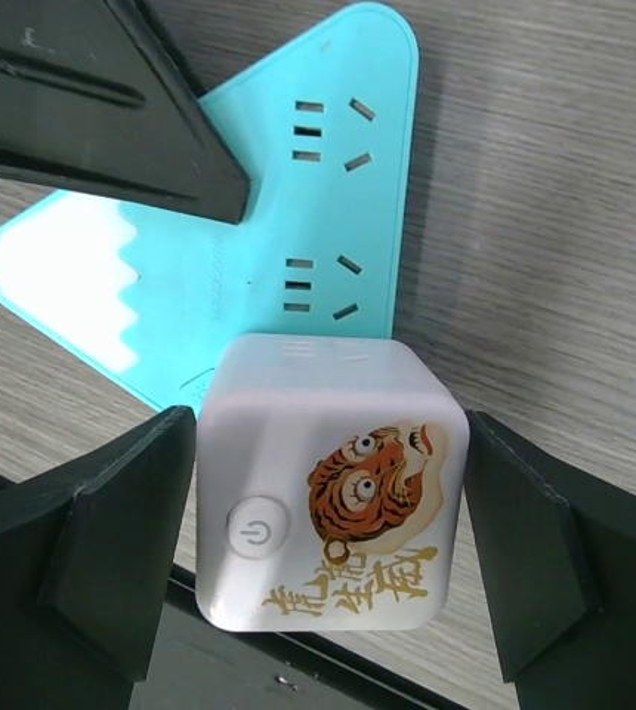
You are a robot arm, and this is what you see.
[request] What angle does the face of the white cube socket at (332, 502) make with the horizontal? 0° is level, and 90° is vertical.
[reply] 24 degrees
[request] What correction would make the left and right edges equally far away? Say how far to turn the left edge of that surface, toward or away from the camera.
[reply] turn it away from the camera by 5 degrees
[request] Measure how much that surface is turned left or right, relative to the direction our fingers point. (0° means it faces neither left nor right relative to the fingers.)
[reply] right by 6 degrees
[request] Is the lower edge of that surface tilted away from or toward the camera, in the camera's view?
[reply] away from the camera
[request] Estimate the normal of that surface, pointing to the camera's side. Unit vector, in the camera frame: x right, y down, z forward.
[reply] x=0.06, y=0.22, z=-0.97
